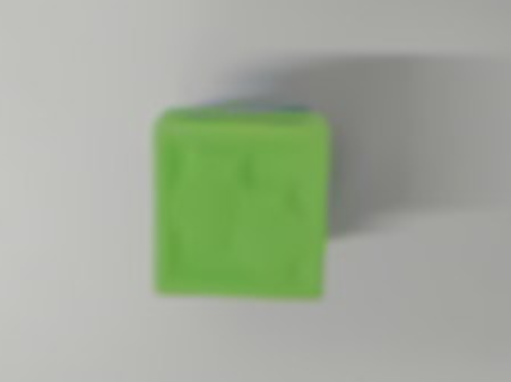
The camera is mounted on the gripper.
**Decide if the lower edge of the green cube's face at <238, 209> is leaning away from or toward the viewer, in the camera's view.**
away from the viewer

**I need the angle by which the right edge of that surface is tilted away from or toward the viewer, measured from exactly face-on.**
3 degrees away from the viewer

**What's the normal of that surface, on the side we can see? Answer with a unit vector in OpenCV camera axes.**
[0.06, 0.12, -0.99]

